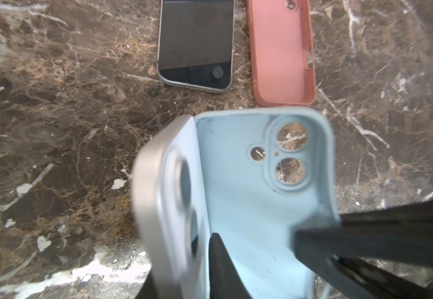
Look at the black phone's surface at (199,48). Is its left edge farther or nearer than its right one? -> nearer
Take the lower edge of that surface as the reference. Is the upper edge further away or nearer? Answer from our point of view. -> further away
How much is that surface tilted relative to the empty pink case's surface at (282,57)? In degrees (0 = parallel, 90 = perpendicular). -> 1°
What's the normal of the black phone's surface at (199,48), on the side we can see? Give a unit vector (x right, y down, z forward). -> [0.37, -0.08, -0.92]
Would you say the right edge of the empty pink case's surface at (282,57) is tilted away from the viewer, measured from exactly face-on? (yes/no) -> yes
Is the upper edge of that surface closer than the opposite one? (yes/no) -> no
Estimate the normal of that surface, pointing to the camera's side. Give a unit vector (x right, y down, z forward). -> [0.39, -0.07, -0.92]
